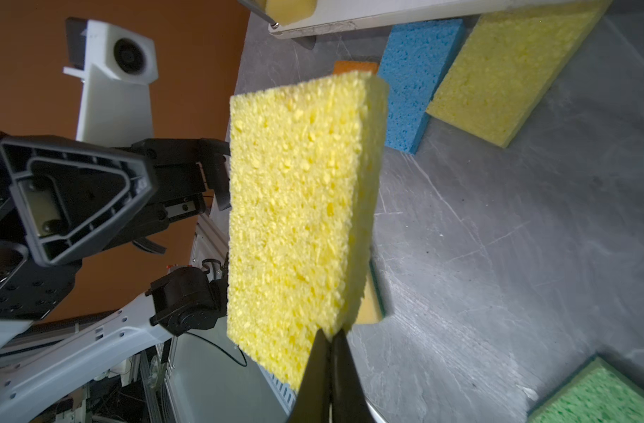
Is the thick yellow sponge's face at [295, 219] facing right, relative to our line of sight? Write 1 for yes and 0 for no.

0

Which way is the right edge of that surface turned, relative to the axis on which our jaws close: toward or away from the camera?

toward

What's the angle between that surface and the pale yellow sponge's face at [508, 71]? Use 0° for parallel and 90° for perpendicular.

12 degrees

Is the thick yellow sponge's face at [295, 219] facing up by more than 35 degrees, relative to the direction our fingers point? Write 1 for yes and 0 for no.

0

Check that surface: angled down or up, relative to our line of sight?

down

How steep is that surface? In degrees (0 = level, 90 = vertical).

11 degrees

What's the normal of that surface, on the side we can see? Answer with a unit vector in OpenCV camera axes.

[-0.60, 0.12, -0.79]

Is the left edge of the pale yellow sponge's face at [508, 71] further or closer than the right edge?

further

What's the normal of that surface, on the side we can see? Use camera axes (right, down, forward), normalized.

[-0.69, -0.05, -0.72]

